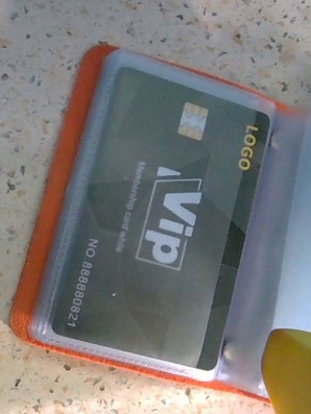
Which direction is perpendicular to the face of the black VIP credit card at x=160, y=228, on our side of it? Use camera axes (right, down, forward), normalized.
[0.33, -0.07, -0.94]
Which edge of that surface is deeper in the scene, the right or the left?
the right edge
